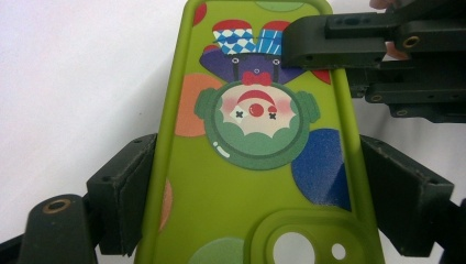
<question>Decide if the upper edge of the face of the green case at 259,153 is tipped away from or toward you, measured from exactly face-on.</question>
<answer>Away from me.</answer>
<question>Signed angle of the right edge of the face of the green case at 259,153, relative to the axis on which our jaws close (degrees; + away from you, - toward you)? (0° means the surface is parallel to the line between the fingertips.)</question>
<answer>-1</answer>
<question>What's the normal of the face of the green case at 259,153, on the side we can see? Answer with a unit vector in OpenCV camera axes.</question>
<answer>[-0.01, -0.44, -0.90]</answer>
